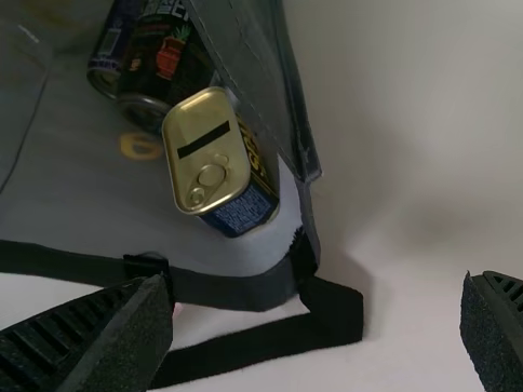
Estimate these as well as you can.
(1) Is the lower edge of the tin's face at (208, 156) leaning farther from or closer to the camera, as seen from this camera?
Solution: Closer
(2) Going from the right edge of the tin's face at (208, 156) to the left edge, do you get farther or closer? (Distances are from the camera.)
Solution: Farther
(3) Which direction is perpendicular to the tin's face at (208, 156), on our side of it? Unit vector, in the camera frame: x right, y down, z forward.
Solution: (-0.46, -0.46, -0.76)
